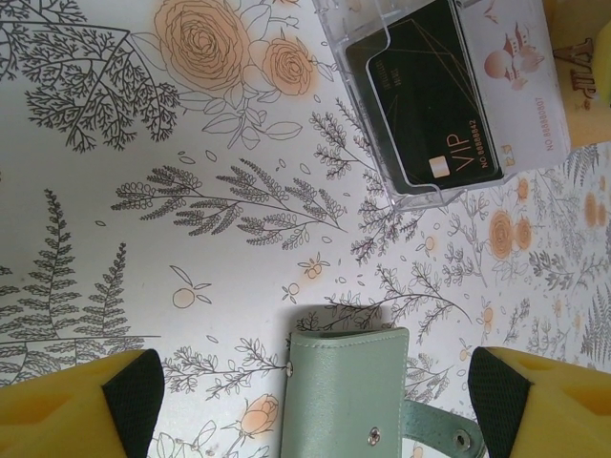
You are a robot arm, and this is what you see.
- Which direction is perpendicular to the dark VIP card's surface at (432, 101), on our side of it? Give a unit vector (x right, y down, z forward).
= (-0.53, 0.46, -0.72)
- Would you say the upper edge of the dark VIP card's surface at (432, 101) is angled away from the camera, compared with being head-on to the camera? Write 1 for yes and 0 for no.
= 0
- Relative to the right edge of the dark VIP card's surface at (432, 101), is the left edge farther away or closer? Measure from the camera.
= farther away
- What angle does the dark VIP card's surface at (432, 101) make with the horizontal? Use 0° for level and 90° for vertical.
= 75 degrees
